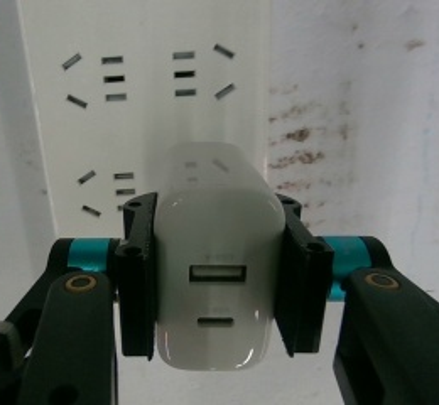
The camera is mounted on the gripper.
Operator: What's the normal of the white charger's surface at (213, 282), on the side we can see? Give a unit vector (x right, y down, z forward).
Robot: x=0.13, y=0.30, z=-0.94
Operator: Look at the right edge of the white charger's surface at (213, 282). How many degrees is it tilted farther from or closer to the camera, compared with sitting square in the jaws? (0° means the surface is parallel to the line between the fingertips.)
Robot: 0 deg.
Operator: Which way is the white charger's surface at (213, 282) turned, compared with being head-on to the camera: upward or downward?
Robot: Downward.
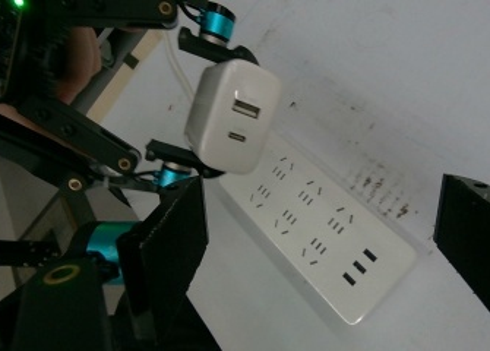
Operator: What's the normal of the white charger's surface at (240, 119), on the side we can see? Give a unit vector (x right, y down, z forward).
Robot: x=0.15, y=0.28, z=-0.95
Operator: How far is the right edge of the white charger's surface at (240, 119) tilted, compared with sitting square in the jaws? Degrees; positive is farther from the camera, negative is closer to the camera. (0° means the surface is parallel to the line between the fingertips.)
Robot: 16
